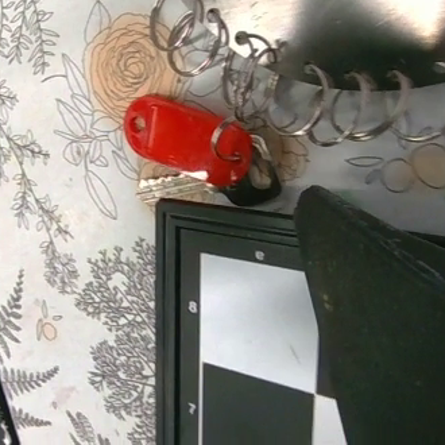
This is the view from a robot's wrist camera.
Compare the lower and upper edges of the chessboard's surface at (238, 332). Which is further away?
The lower edge.
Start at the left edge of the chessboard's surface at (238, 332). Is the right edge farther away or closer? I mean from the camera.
Closer.
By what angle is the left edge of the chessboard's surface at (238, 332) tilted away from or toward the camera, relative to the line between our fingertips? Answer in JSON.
{"direction": "away", "degrees": 29}
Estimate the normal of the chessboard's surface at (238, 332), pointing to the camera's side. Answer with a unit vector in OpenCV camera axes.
x=-0.37, y=0.28, z=-0.88
